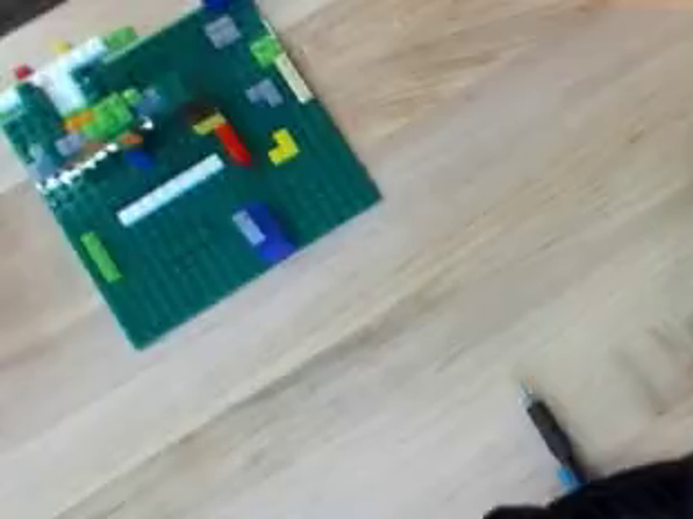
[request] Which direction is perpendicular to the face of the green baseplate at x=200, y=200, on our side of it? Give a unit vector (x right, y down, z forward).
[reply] (-0.37, -0.27, -0.89)
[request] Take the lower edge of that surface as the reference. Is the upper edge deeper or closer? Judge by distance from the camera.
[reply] Deeper.
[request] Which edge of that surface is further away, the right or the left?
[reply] Left.
